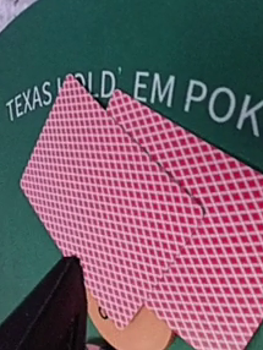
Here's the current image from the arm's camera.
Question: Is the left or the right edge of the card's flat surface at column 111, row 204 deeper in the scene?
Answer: Left

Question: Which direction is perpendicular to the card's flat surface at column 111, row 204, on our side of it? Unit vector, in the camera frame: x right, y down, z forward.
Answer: x=-0.71, y=0.03, z=-0.71

